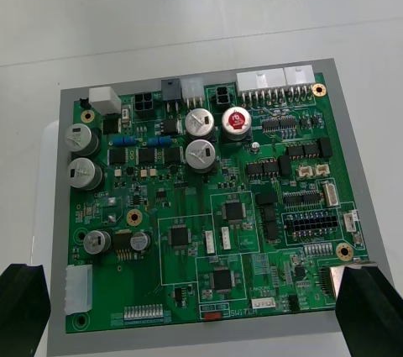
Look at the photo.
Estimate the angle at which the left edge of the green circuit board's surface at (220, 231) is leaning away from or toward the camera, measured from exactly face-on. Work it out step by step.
Normal (right, down, forward): [-0.07, -0.15, -0.99]
Result: 1° away from the camera
